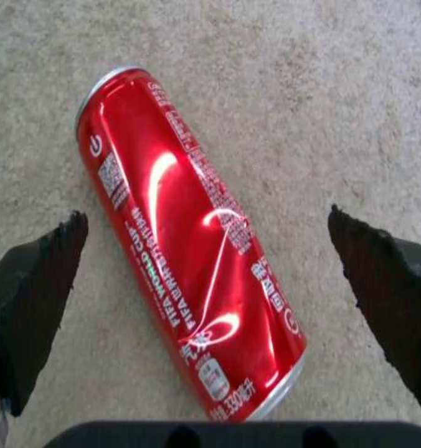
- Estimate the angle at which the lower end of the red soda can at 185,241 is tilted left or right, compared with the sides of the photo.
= right by 28°
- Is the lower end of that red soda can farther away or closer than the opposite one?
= closer
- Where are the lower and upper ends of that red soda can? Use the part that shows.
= 274,406 and 99,81
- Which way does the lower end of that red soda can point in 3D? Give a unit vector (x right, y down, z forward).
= x=0.59, y=0.80, z=-0.14
